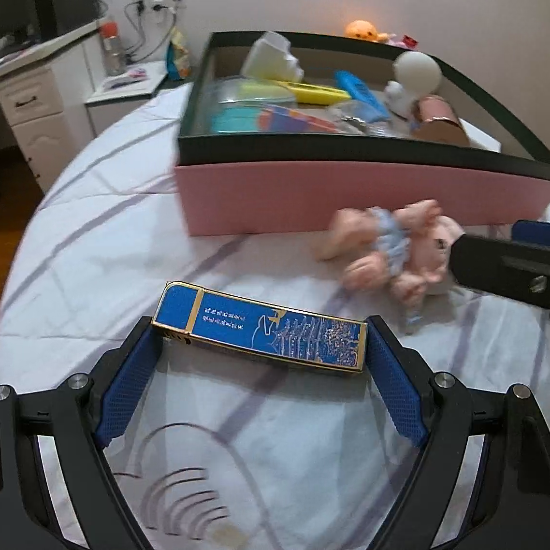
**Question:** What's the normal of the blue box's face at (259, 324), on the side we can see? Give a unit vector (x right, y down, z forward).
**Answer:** x=0.09, y=-0.41, z=-0.91

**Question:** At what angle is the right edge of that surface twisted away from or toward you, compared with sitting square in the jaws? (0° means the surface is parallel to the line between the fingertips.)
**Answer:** away by 2°

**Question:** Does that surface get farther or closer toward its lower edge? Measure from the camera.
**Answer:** closer

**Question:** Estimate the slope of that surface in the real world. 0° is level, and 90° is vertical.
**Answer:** 10°

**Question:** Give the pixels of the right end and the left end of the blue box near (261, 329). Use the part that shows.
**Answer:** (367, 348) and (157, 303)

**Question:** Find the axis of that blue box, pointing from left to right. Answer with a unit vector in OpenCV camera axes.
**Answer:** x=0.98, y=0.21, z=0.00

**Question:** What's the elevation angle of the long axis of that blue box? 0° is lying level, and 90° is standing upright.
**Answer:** 2°

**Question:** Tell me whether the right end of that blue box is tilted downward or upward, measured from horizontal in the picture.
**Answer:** down

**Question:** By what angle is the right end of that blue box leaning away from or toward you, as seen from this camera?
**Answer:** 0°

